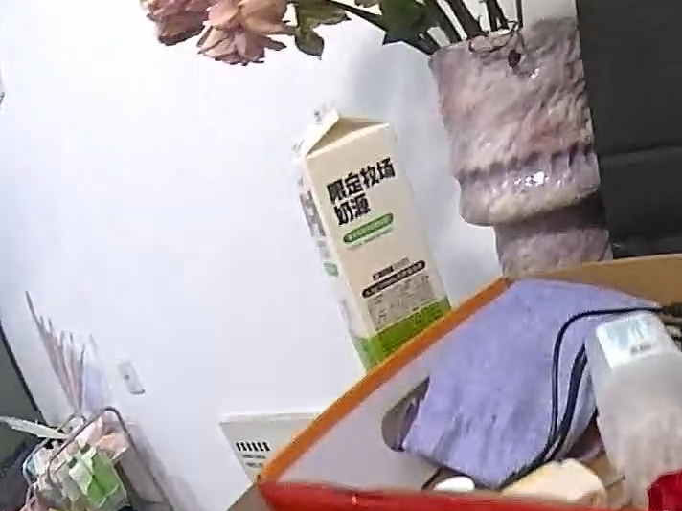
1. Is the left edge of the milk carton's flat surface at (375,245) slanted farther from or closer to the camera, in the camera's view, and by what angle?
15° closer to the camera
